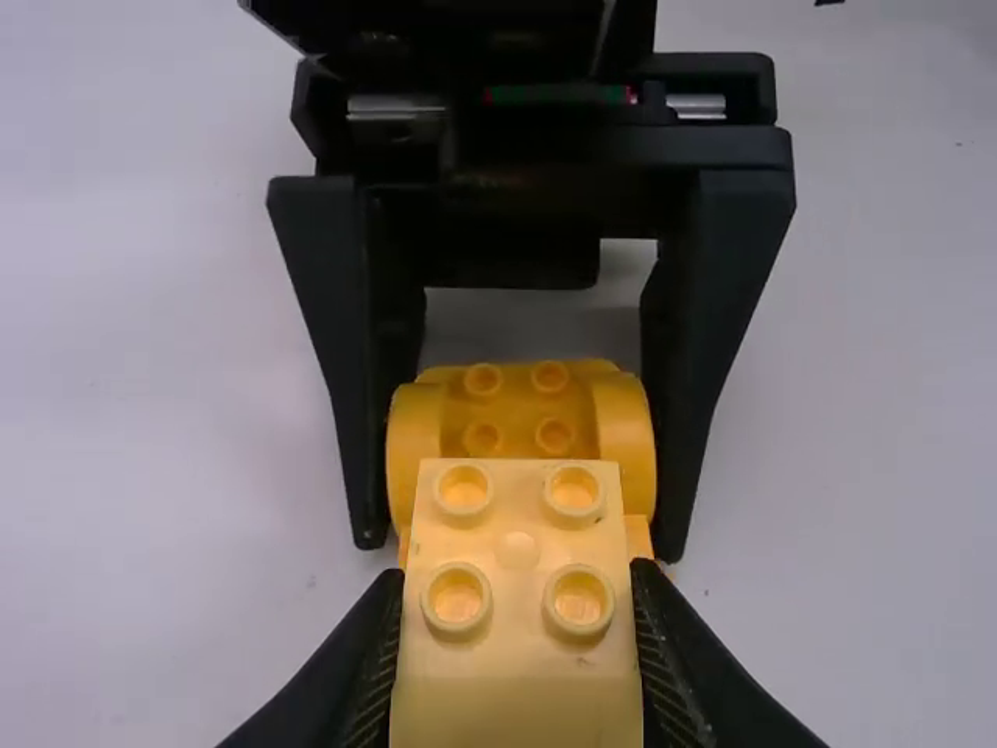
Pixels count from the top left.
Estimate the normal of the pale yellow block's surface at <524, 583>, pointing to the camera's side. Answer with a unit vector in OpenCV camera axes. [-0.02, -0.63, -0.77]
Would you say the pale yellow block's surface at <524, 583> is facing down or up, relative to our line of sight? Up.
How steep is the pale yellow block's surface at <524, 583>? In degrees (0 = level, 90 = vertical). 3°.
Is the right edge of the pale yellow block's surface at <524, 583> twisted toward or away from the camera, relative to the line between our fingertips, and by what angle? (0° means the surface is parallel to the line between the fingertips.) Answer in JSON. {"direction": "none", "degrees": 0}
